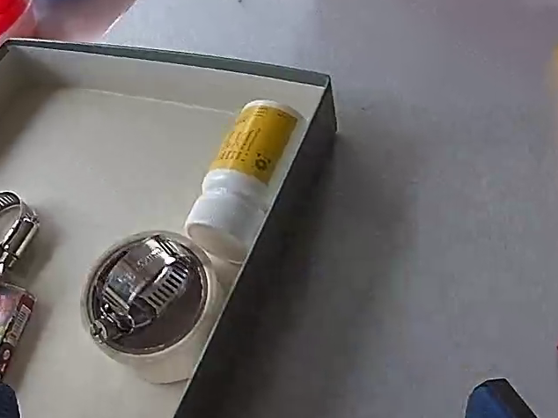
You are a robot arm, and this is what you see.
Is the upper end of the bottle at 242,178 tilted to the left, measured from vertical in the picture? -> Nope.
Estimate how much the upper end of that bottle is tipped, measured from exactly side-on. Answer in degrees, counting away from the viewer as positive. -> 27
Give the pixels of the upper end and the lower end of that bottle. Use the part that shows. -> 275,101 and 211,255
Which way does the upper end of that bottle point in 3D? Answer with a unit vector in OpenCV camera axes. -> [0.32, -0.85, 0.42]
